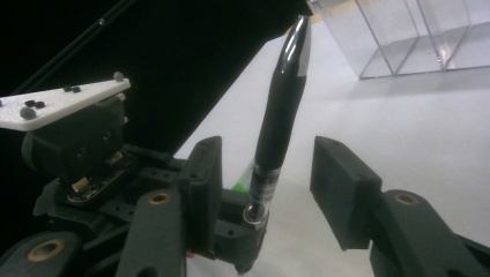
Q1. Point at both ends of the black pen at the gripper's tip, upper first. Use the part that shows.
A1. column 305, row 16 and column 253, row 224

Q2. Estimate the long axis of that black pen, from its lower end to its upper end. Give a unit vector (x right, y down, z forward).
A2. [0.15, -0.84, -0.52]

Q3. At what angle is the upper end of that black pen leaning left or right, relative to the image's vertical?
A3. Right by 14 degrees

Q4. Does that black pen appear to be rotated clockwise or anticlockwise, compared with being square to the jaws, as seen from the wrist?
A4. Clockwise

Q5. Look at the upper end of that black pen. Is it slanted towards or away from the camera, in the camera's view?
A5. Towards

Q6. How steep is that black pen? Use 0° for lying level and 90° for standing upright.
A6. 42 degrees

